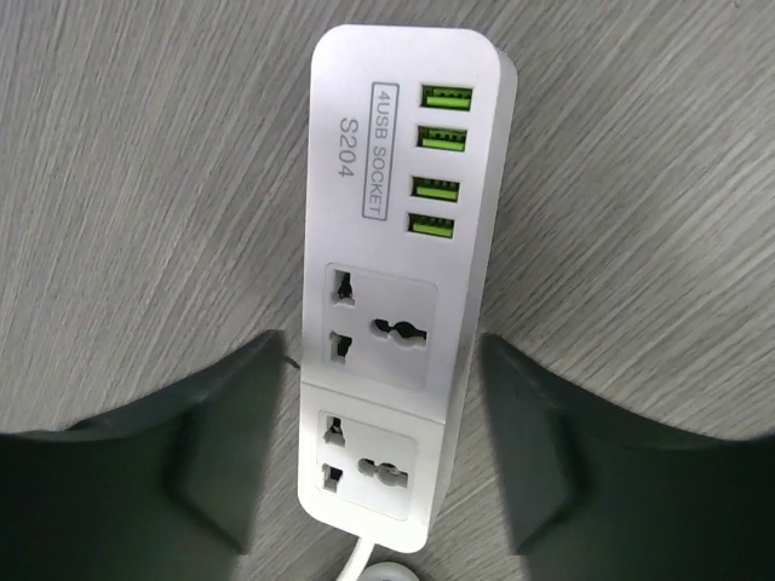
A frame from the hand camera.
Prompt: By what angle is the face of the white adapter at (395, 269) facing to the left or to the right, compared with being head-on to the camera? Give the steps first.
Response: Normal (right, down, forward): x=-0.33, y=0.26, z=-0.91
Result: Left by 19 degrees.

